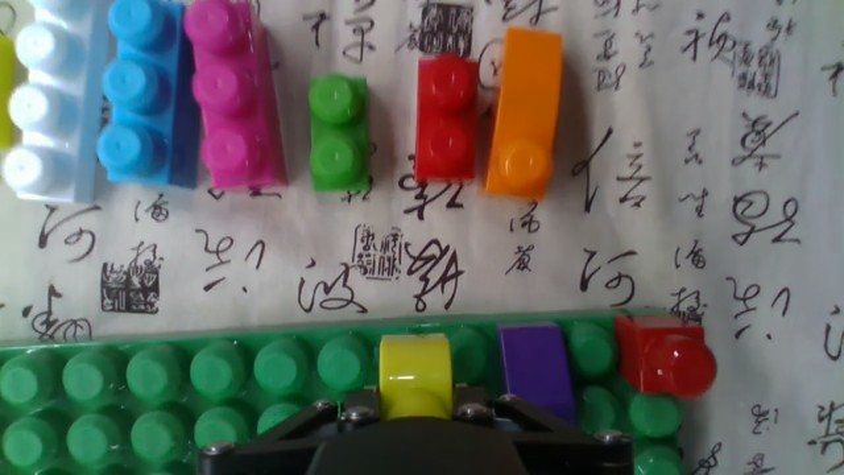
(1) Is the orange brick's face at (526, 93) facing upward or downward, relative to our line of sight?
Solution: upward
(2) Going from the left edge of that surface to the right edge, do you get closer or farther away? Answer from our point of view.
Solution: farther away
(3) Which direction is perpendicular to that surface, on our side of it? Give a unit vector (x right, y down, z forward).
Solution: (0.10, -0.27, -0.96)
